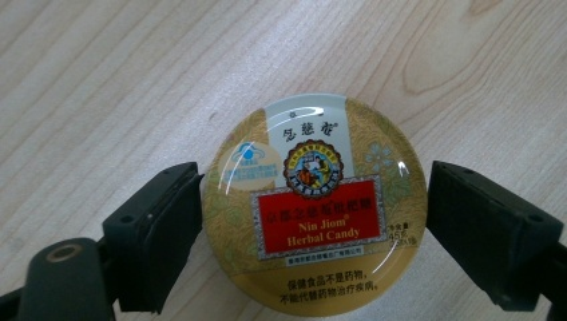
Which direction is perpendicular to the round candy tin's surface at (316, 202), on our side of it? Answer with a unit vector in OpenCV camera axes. [0.06, 0.02, -1.00]
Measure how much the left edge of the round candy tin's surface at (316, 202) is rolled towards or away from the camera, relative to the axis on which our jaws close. Towards by 4°.
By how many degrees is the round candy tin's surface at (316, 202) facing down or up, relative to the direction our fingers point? Up by 16°.
